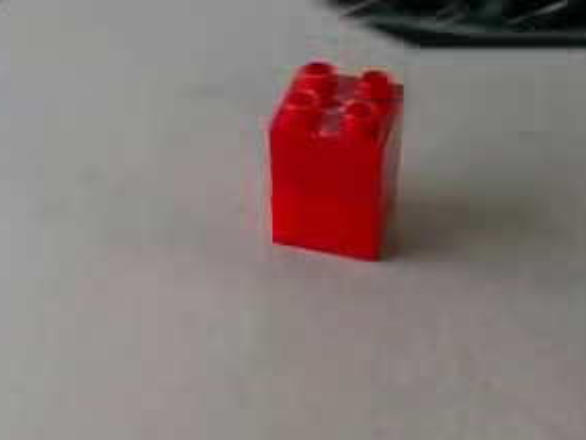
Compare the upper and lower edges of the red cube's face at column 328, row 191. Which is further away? lower
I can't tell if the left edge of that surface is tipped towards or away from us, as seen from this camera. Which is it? away
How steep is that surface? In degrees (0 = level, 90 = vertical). 82°
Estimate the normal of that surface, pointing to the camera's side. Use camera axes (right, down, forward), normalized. [-0.32, 0.44, -0.84]
